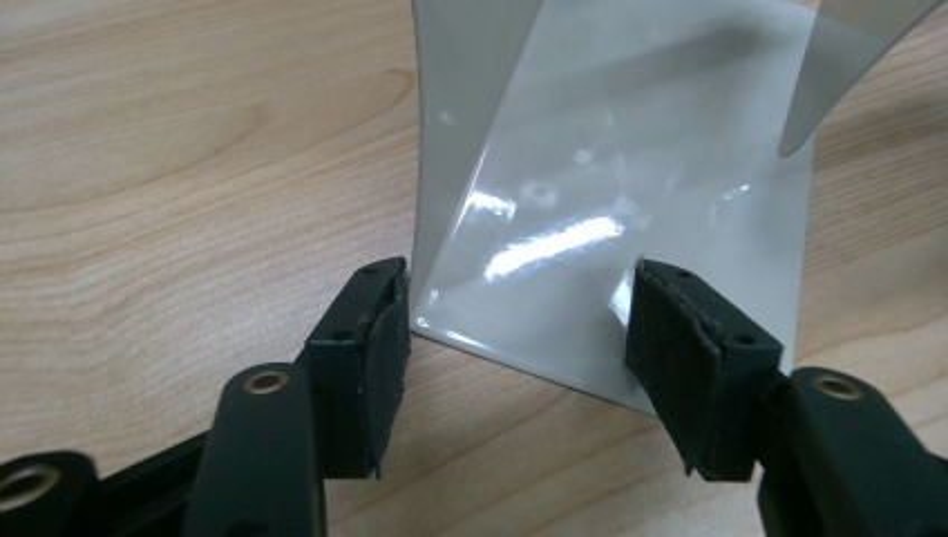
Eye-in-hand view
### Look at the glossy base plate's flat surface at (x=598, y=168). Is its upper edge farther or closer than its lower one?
farther

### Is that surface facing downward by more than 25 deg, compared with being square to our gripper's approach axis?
no

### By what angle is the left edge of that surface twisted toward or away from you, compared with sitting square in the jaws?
toward me by 1 deg

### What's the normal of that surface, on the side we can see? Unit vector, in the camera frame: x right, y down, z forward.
x=0.03, y=-0.38, z=-0.92

